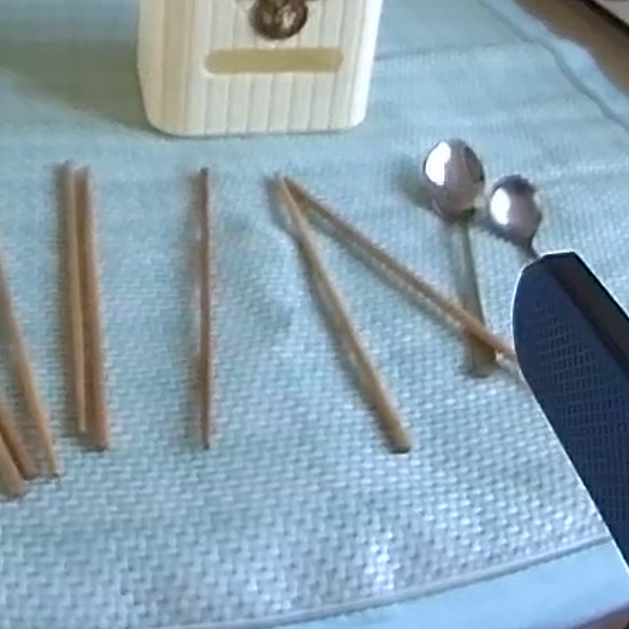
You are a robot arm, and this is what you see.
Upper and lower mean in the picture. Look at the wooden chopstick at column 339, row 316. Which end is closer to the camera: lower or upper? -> the lower end
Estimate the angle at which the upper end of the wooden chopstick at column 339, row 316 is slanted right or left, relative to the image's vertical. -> left by 25°
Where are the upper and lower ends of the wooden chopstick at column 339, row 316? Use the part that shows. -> column 274, row 178 and column 402, row 453
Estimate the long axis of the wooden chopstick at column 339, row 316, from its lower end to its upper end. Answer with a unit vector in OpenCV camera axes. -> [-0.29, -0.67, 0.69]
